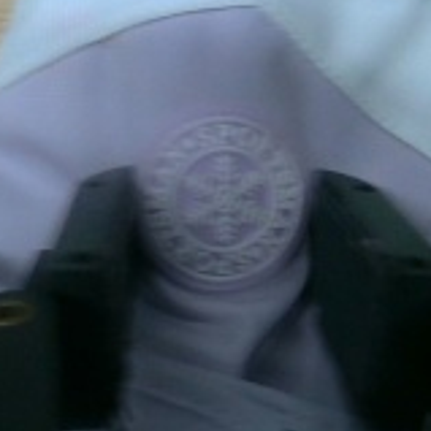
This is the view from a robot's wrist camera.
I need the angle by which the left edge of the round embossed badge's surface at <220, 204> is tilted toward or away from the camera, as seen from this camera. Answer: 5° toward the camera
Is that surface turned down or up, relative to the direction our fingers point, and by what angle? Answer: 19° up
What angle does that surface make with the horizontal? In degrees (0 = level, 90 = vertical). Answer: 23°
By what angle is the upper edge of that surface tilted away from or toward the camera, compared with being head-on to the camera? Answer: 1° away from the camera
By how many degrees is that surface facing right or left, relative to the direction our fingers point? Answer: 1° left
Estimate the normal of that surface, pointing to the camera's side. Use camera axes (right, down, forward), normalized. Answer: (0.07, 0.00, -1.00)
